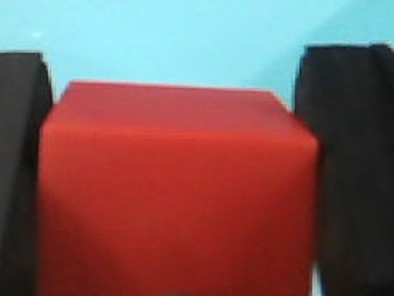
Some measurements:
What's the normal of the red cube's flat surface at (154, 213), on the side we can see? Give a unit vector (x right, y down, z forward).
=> [0.06, 0.41, -0.91]
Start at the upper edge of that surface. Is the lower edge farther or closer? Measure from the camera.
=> farther
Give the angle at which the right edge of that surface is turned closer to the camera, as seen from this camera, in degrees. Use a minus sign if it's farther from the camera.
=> -1
